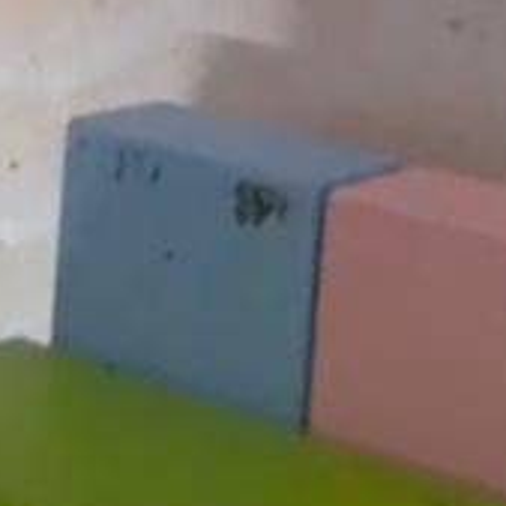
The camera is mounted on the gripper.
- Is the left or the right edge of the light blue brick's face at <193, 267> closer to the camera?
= The right edge.
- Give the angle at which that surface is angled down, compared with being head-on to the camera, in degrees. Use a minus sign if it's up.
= 10
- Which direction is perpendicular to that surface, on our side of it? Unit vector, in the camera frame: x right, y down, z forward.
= [-0.56, 0.14, -0.81]
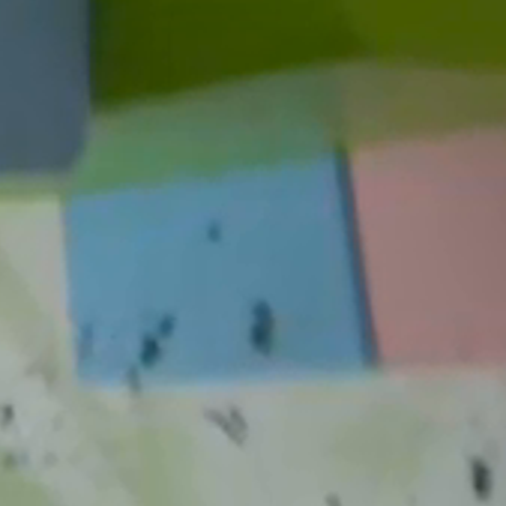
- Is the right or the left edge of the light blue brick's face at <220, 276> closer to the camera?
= The right edge.
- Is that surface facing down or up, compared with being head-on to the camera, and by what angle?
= Down by 6°.
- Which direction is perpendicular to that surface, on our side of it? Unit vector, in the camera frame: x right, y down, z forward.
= [-0.69, 0.07, -0.72]
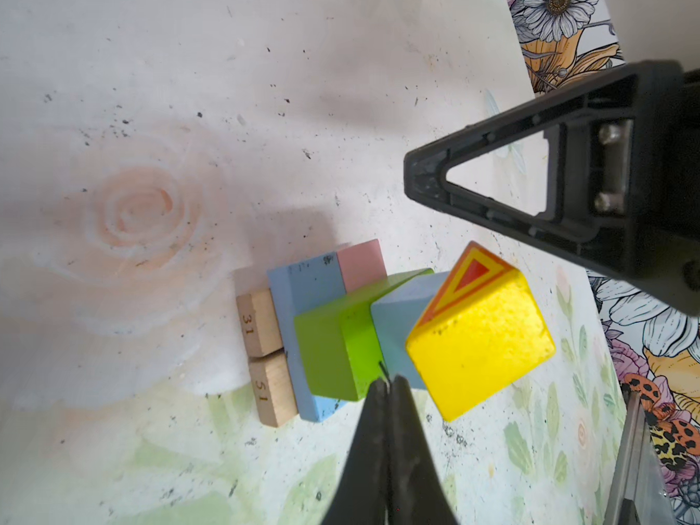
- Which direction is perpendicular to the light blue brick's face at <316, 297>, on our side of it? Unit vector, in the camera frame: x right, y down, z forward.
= [0.66, -0.13, -0.74]
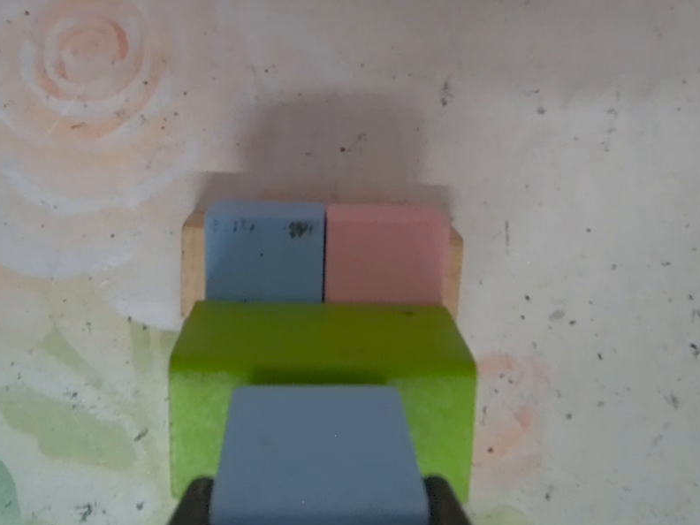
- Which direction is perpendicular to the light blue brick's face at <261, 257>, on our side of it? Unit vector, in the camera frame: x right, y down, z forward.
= [0.07, 0.30, -0.95]
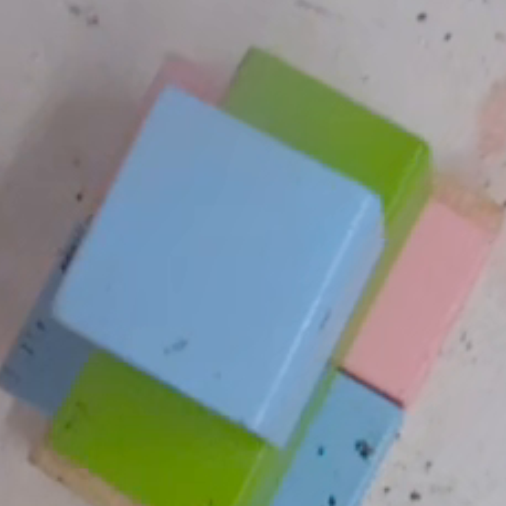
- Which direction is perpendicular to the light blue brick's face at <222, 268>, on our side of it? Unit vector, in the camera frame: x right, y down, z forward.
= [-0.11, -0.16, -0.98]
